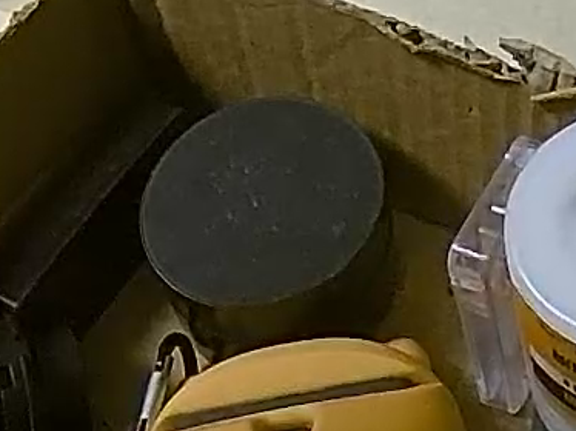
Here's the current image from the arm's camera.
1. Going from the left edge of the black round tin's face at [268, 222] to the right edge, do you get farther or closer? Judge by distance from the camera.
Closer.
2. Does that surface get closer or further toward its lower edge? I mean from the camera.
Closer.
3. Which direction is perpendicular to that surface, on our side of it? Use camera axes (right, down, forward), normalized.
x=-0.16, y=-0.53, z=-0.83
